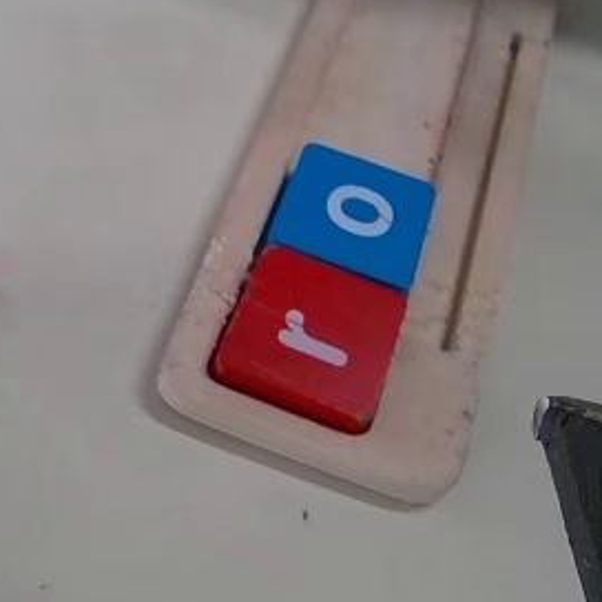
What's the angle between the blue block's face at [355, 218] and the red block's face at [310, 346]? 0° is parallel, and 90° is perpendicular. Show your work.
Normal (right, down, forward): x=0.23, y=-0.56, z=-0.80
Other normal: x=0.25, y=-0.52, z=-0.82
Result: 3°

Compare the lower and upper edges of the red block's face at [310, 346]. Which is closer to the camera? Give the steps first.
Normal (right, down, forward): x=0.25, y=-0.52, z=-0.82
Result: the lower edge

